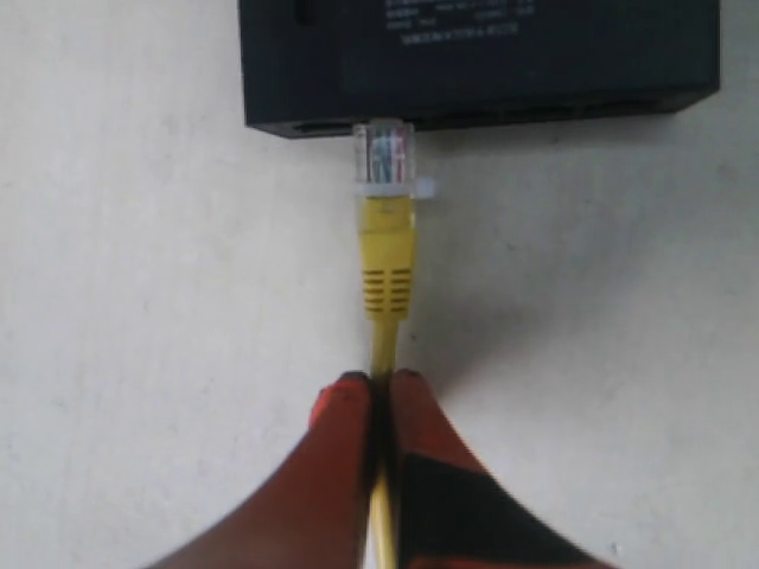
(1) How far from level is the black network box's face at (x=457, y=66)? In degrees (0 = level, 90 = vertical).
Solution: 1°
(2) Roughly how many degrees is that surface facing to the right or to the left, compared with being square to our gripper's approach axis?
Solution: left by 13°
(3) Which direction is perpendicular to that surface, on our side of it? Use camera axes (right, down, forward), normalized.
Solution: x=-0.22, y=0.15, z=-0.96
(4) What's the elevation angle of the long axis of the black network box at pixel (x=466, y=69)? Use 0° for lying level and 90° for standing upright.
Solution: 0°
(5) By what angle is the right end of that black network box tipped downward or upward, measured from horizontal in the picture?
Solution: up by 3°
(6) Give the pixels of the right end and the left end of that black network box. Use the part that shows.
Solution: (x=722, y=57) and (x=241, y=79)
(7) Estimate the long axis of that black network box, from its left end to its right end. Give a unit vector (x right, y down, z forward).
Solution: x=0.98, y=0.03, z=-0.20
